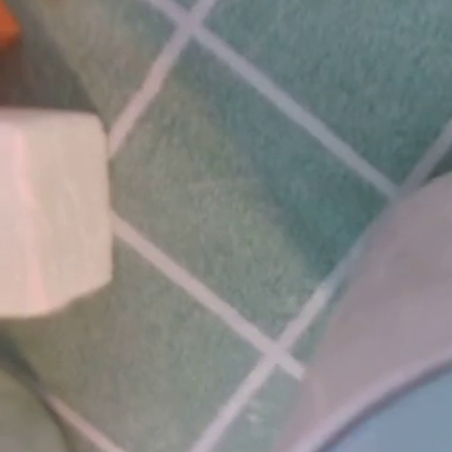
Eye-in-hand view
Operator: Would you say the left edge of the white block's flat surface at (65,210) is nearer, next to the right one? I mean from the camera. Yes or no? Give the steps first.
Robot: Normal (right, down, forward): x=0.94, y=0.06, z=-0.35
Result: yes
